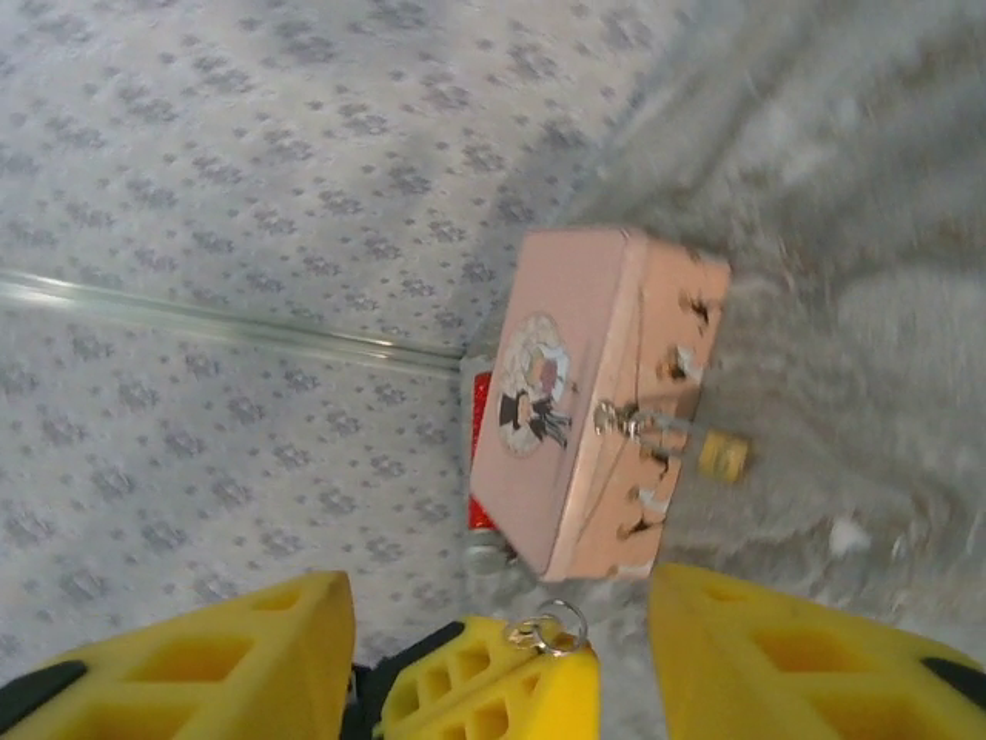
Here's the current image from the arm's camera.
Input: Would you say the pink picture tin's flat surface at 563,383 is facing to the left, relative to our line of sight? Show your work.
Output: Normal (right, down, forward): (-0.91, -0.15, -0.38)
Result: Yes.
